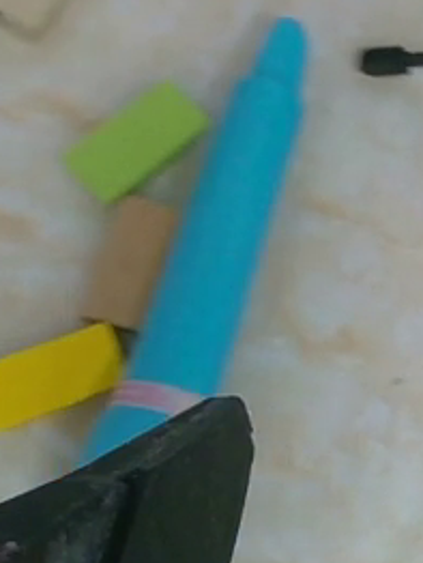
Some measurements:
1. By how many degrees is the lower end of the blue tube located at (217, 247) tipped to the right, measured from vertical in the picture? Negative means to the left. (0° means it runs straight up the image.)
-20
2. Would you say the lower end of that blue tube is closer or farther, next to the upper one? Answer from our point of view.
Closer
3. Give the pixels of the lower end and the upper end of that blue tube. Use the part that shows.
(134, 475) and (300, 23)
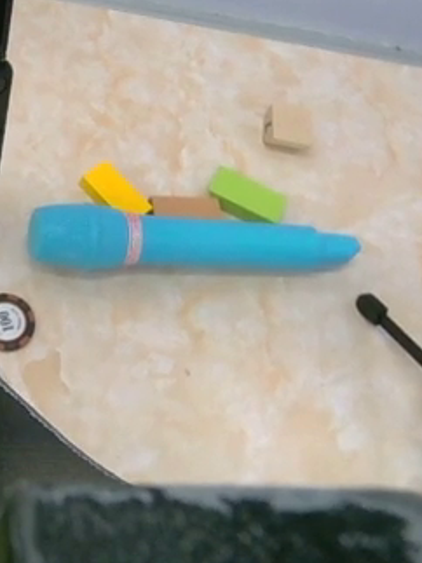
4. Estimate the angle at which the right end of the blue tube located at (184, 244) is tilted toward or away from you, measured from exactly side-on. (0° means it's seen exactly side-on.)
Away from me by 28°
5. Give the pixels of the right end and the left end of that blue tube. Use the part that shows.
(359, 256) and (28, 233)
